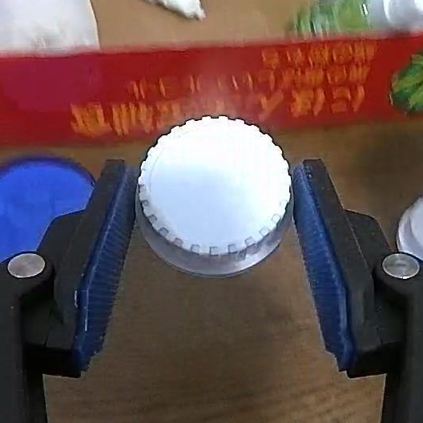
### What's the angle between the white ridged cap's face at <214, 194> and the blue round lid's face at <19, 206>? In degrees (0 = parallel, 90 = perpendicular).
11 degrees

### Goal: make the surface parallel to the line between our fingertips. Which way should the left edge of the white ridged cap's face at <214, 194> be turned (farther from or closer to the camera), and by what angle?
0 degrees

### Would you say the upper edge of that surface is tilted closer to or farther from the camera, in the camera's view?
Farther from the camera

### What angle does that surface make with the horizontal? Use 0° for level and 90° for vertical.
11 degrees

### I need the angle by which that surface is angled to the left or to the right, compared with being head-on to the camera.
1 degree to the right

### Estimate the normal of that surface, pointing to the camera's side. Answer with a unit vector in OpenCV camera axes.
(0.01, -0.37, -0.93)

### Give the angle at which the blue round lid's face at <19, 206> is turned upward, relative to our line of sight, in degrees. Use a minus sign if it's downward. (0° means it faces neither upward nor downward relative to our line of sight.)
35

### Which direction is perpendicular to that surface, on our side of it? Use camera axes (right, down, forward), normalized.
(0.03, -0.55, -0.83)

